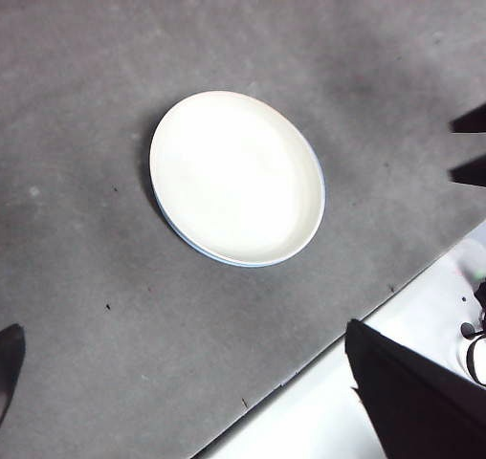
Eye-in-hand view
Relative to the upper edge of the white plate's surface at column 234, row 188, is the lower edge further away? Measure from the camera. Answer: no
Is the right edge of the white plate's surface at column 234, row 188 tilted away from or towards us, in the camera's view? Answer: away
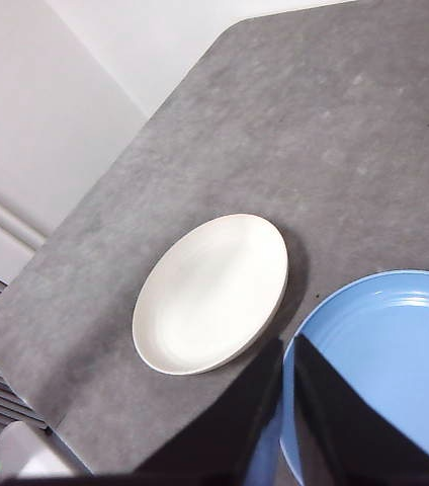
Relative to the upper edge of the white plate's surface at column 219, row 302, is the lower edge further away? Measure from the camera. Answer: no
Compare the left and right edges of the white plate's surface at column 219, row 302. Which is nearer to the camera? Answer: right
